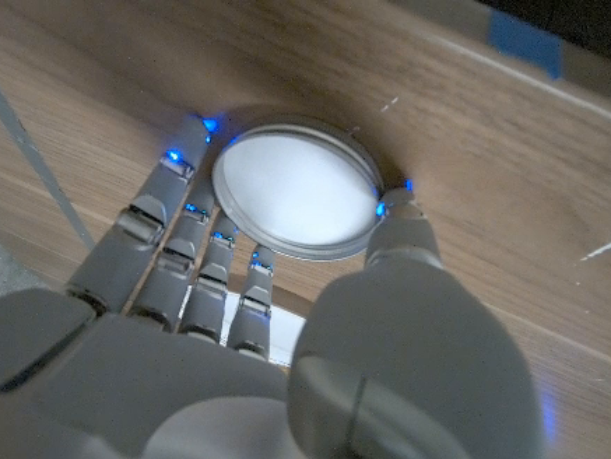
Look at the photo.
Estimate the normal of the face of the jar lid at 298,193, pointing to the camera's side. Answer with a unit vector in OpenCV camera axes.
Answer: x=-0.23, y=0.73, z=-0.65
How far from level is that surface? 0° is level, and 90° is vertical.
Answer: 6 degrees.
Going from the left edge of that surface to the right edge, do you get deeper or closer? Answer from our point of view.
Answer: Closer.
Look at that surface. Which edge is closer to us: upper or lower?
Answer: Upper.
